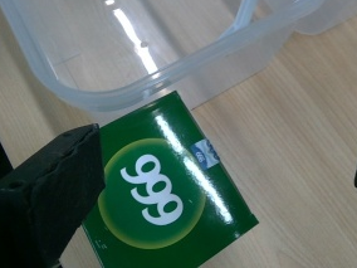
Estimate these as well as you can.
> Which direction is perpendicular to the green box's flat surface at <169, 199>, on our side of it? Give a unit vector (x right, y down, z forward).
[0.04, -0.26, -0.97]
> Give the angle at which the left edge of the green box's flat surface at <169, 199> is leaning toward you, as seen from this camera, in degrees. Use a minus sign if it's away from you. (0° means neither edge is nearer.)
0
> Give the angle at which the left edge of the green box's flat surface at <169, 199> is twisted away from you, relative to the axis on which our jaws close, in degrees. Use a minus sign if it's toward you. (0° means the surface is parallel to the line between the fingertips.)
-7
